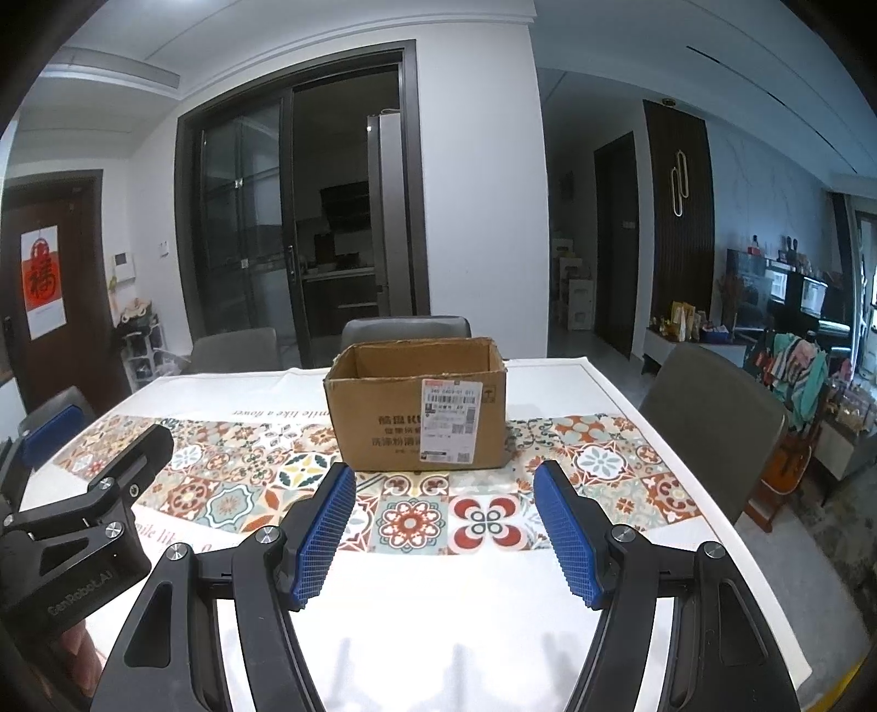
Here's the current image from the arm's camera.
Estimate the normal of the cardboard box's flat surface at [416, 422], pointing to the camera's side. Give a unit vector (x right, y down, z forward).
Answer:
(-0.03, 0.36, -0.93)
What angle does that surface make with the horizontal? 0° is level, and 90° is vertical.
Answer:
89°.
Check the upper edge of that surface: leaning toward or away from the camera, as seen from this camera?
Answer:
Toward.
